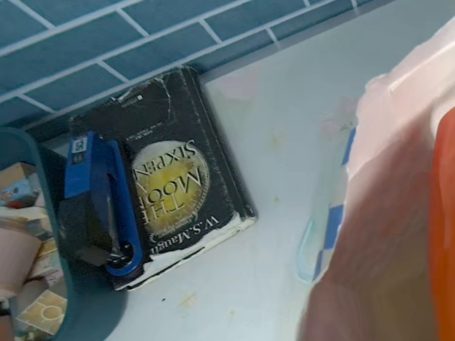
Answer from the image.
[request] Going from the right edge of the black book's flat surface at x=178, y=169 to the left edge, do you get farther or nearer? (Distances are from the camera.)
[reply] farther
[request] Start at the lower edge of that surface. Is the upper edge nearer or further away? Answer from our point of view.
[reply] further away
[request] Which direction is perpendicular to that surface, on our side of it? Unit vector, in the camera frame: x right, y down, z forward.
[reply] x=-0.53, y=-0.35, z=-0.77
